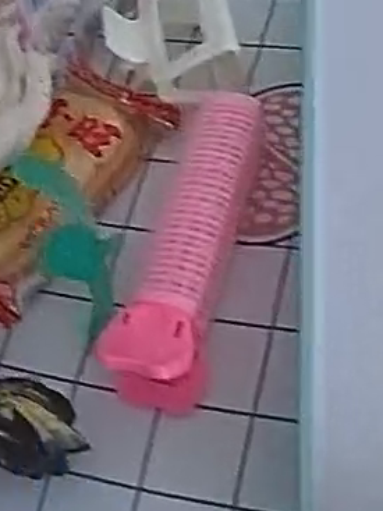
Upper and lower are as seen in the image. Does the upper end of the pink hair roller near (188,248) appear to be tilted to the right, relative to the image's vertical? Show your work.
Ends: upper (240,91); lower (139,405)
Result: Yes

